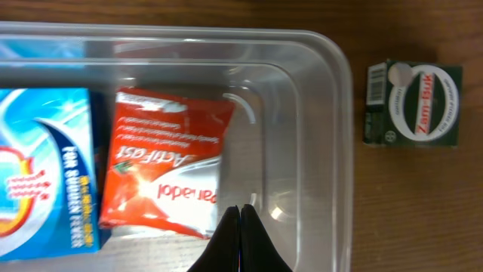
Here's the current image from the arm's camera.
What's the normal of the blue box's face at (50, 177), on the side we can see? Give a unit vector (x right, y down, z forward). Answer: (0.15, 0.11, -0.98)
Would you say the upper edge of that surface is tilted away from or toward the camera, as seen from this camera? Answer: Toward
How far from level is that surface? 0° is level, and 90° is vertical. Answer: 1 degree
